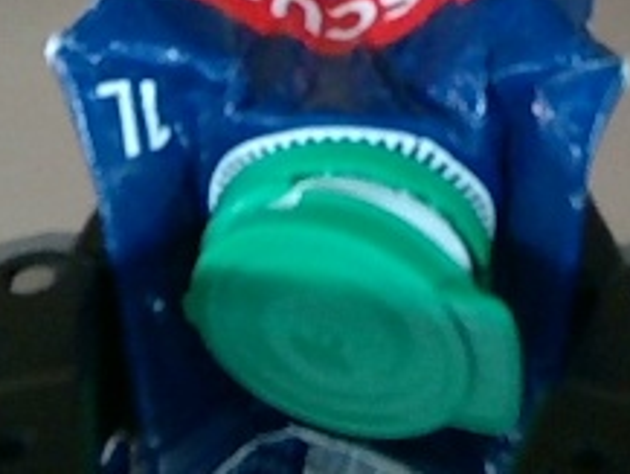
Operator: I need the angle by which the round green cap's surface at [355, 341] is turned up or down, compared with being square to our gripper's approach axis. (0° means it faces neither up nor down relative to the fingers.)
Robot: down by 18°
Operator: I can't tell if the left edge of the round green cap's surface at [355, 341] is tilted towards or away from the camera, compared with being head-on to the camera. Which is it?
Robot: away
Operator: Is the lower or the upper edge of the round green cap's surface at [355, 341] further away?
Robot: lower
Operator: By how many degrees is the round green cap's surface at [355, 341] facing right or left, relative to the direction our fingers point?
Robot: left by 13°
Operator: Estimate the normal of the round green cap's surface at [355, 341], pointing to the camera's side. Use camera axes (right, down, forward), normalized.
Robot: (-0.28, 0.71, -0.64)
